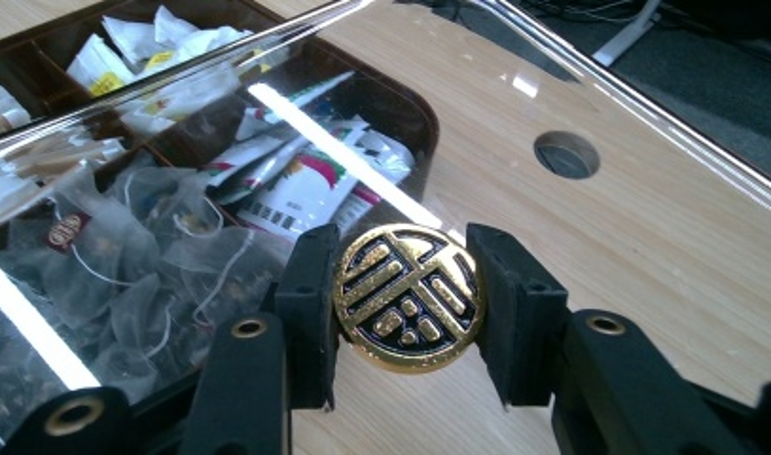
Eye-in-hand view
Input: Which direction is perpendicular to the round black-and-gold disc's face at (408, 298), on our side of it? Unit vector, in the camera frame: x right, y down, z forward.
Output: (0.01, -0.43, -0.90)
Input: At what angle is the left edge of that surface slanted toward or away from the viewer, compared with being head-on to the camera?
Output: Toward by 4 deg
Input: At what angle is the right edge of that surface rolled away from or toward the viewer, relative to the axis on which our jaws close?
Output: Toward by 2 deg
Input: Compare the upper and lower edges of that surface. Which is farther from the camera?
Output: Upper
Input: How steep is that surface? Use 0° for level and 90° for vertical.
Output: 9 deg
